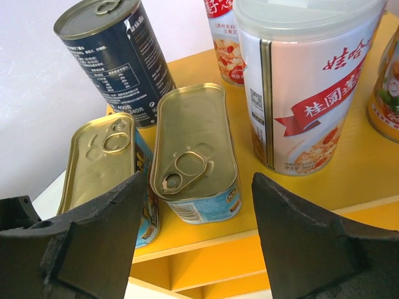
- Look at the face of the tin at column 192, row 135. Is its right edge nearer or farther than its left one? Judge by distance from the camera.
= nearer
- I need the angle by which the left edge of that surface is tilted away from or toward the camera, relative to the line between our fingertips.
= away by 13 degrees
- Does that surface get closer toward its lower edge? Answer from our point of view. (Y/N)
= Y
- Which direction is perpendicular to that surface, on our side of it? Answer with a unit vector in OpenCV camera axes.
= (-0.22, -0.56, -0.80)
